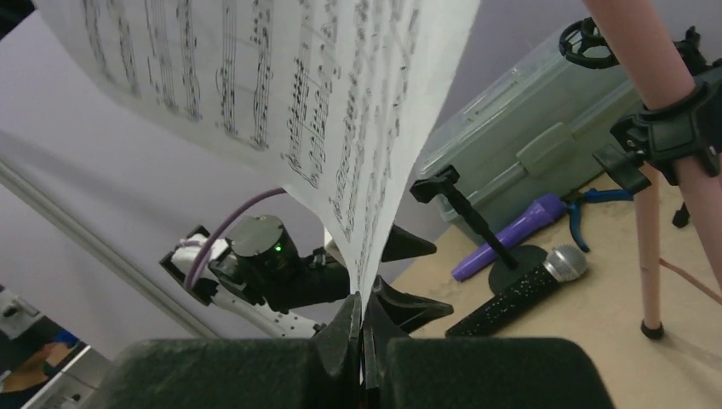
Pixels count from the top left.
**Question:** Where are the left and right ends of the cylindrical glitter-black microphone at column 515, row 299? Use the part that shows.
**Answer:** column 450, row 342 and column 584, row 254

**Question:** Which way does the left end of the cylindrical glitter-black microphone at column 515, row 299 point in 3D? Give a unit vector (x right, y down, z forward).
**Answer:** [-0.71, 0.62, 0.32]

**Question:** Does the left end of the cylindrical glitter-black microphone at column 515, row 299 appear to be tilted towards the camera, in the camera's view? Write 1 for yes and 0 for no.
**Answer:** 0

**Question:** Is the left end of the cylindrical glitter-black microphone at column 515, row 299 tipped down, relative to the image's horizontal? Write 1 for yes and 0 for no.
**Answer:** 1

